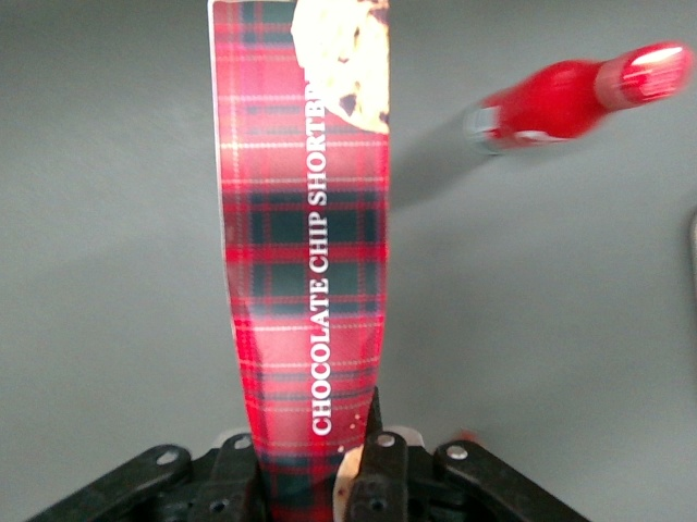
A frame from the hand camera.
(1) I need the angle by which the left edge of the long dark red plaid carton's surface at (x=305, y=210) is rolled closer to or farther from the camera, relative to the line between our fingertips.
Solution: 0 degrees
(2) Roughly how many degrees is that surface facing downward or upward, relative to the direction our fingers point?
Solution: down by 1 degree
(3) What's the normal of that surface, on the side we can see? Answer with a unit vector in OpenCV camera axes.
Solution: [0.00, 0.16, -0.99]
